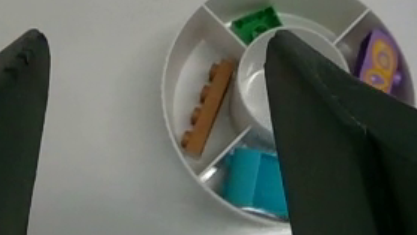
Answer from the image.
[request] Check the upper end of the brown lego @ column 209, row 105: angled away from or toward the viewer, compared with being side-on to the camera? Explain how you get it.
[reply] Ends: upper column 227, row 58; lower column 189, row 154
Axis, lower to upper (right, down, forward): x=0.37, y=-0.91, z=0.18
Result: Away
